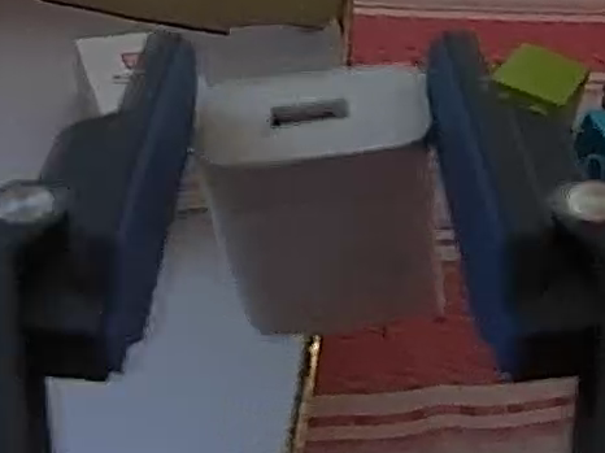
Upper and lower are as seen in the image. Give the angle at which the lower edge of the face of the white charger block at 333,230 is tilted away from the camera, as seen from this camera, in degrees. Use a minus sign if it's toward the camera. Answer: 40
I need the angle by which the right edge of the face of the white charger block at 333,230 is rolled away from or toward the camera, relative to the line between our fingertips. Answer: 1° away
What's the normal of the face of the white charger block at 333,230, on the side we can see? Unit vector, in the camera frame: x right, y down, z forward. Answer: [0.02, 0.64, -0.76]
